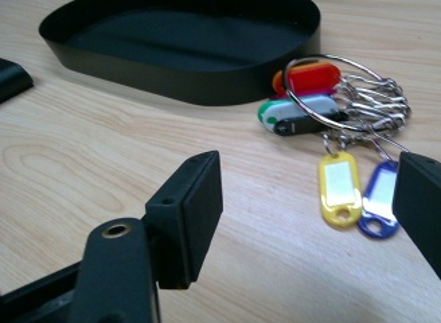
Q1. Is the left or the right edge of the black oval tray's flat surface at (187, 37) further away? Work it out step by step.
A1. Normal (right, down, forward): (-0.26, -0.64, -0.72)
Result: the left edge

